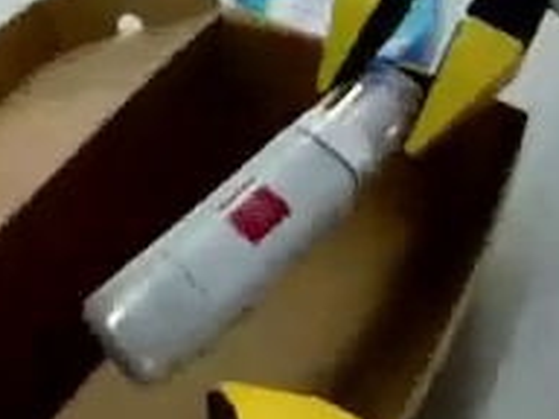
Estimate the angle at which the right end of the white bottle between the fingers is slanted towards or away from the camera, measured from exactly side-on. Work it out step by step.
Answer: Ends: right x=405, y=72; left x=112, y=356
Axis, left to right (right, down, forward): x=0.65, y=-0.63, z=0.42
Result: Away by 26°.
